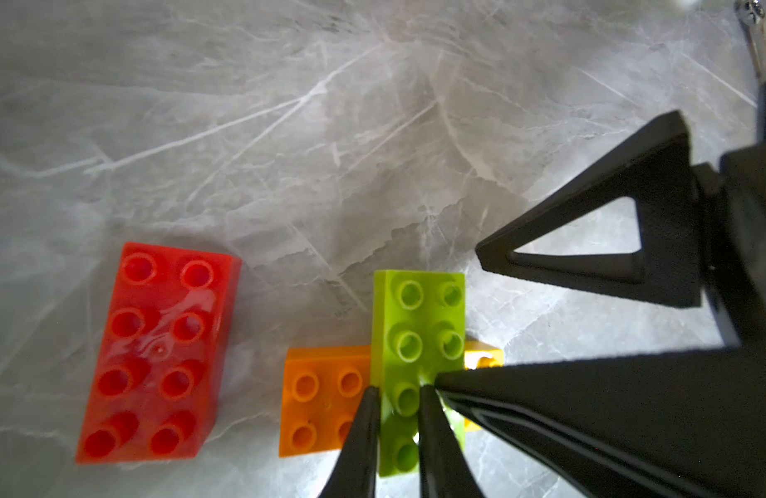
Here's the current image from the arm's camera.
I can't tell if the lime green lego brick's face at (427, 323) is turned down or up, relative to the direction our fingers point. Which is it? Up.
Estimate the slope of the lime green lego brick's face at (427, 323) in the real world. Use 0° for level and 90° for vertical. 4 degrees.
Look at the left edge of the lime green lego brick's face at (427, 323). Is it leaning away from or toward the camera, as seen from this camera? Toward.
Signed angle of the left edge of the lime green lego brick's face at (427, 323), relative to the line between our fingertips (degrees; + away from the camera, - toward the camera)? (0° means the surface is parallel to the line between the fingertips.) -17
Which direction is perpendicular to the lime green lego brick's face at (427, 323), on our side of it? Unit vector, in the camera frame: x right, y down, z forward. [0.24, -0.14, -0.96]
